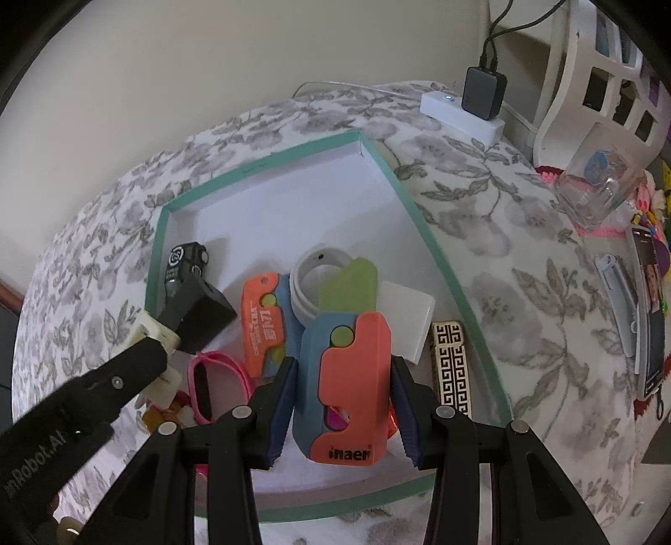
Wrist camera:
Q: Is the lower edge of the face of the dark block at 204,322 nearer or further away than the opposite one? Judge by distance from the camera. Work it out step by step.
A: Normal (right, down, forward): (0.65, 0.58, -0.49)
Result: further away
